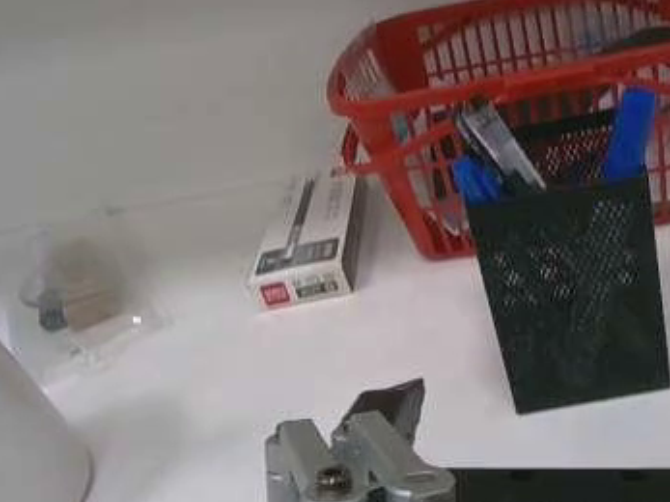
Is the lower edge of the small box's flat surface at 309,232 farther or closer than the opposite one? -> Closer
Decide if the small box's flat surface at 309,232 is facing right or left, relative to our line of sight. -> Left
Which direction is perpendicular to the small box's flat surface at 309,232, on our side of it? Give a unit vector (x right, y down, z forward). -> (-0.30, -0.82, -0.49)
